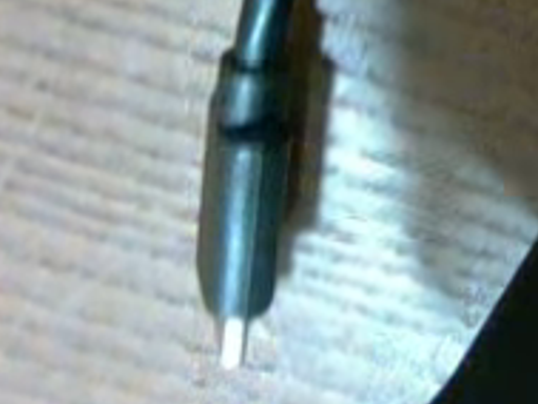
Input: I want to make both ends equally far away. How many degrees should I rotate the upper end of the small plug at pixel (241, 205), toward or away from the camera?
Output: Turn it away from the camera by 36 deg.
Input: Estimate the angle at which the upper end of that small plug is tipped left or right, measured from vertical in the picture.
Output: Right by 3 deg.
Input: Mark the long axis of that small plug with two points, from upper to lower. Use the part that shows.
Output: (250, 55) and (233, 367)
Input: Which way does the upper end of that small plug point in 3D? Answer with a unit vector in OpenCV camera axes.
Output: x=0.01, y=-0.82, z=-0.57
